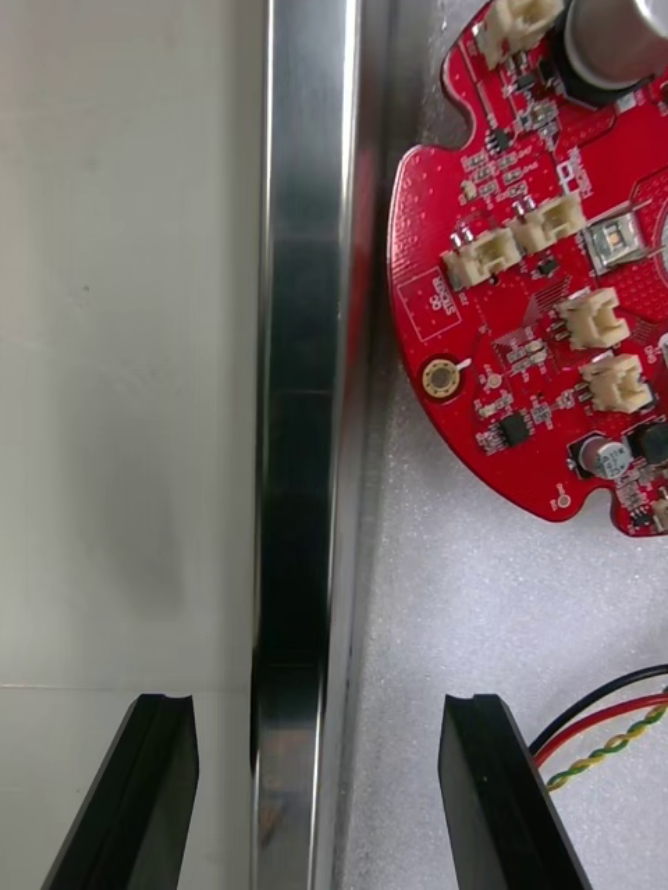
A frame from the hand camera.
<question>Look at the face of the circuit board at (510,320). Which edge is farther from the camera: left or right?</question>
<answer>right</answer>
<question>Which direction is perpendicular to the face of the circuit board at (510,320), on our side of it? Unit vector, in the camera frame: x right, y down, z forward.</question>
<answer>(0.12, 0.21, -0.97)</answer>
